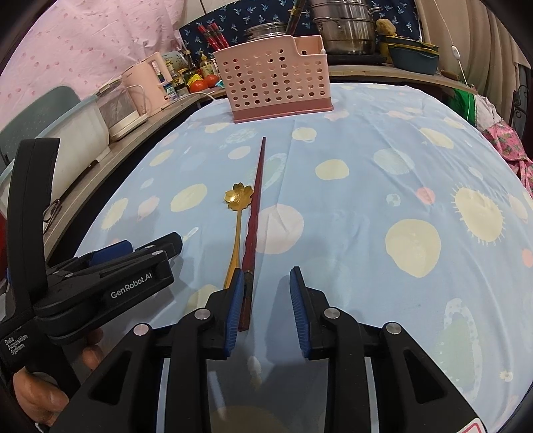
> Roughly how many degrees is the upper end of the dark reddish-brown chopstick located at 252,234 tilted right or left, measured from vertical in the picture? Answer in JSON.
{"direction": "right", "degrees": 6}
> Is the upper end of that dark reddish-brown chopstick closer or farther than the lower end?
farther
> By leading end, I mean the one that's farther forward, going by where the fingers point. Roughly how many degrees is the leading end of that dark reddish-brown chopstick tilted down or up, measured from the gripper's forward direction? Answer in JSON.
{"direction": "up", "degrees": 33}
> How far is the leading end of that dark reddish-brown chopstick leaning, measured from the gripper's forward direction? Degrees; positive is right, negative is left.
2
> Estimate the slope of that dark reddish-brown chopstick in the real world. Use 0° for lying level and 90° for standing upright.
1 degree
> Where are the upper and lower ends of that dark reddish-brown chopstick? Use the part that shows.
263,136 and 243,331
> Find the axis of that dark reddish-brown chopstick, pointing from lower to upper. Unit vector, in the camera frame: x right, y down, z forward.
(0.04, -0.72, 0.69)
